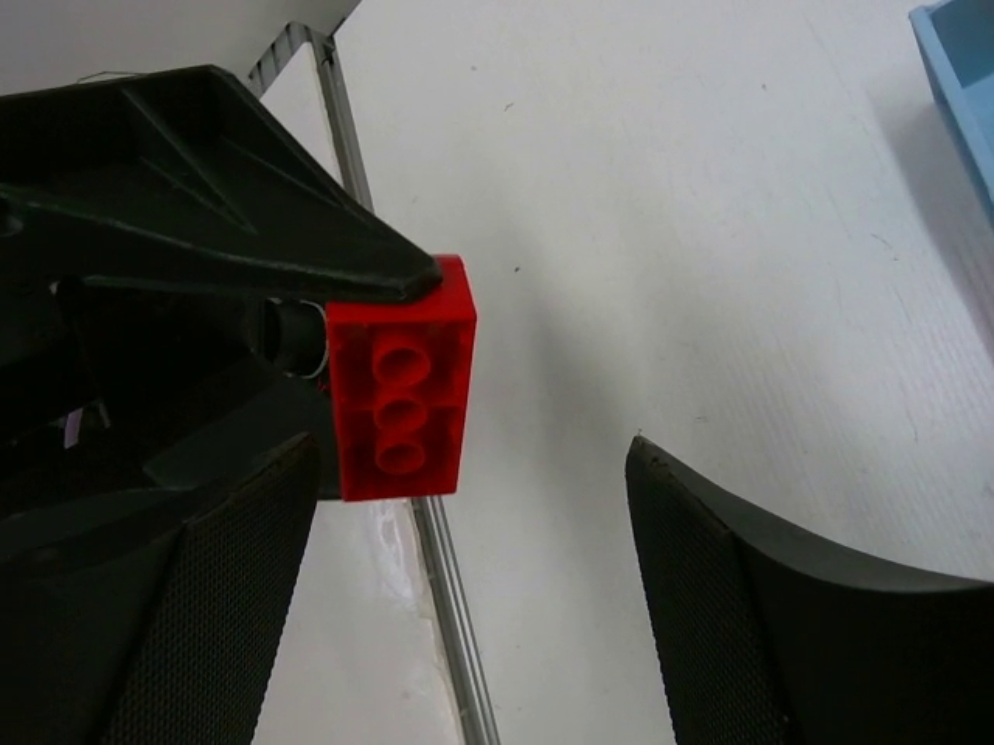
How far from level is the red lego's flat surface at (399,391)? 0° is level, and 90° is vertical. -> 66°
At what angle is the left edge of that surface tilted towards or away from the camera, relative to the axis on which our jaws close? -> towards by 10°
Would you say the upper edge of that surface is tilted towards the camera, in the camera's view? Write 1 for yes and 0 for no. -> 1
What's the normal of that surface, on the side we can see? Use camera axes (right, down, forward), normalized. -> x=0.17, y=0.67, z=-0.72
